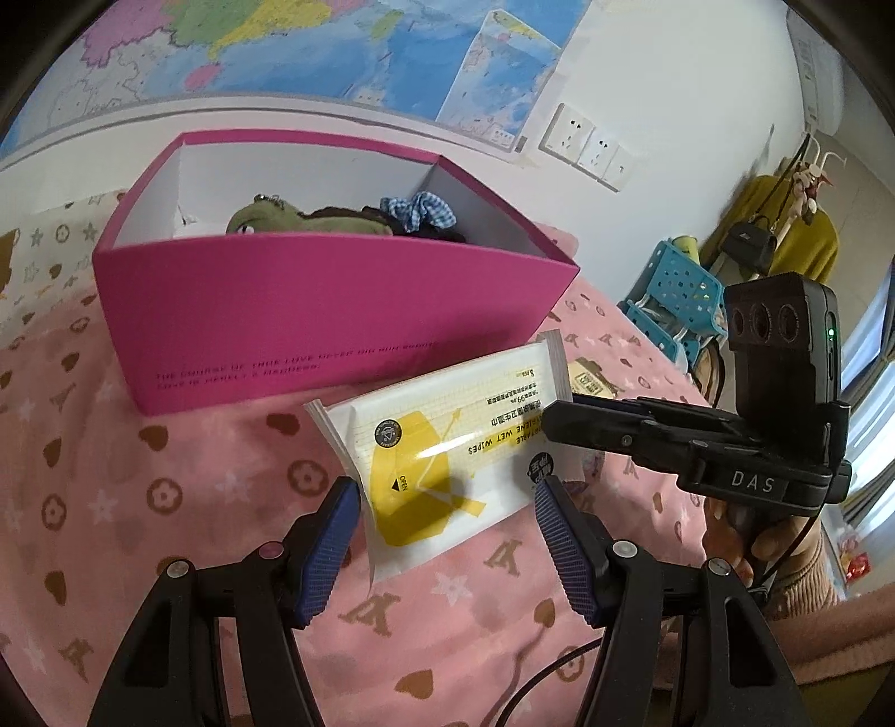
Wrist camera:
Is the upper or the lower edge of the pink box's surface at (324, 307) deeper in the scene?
Lower.

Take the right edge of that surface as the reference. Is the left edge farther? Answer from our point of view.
No.

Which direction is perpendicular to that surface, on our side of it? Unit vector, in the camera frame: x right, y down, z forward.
x=0.45, y=0.74, z=-0.50

